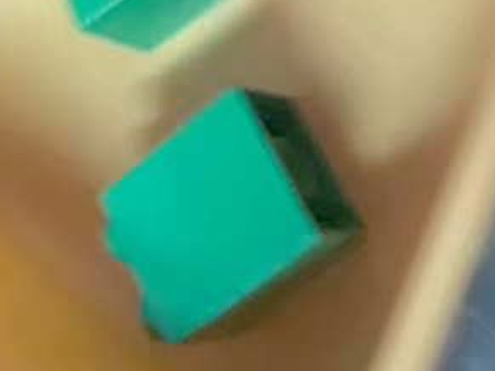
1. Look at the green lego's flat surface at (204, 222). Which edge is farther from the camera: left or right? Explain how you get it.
Normal (right, down, forward): (-0.41, -0.02, -0.91)
Result: Left.
